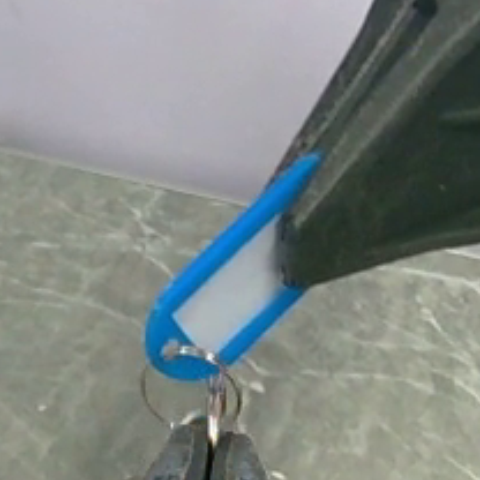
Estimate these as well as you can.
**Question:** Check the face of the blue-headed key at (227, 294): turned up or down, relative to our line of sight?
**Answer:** down

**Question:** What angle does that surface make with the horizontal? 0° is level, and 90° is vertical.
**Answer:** 74°

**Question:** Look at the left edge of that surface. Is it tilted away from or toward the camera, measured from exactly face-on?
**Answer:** toward

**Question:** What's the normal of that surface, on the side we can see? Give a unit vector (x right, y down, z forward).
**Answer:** [0.45, 0.23, -0.86]

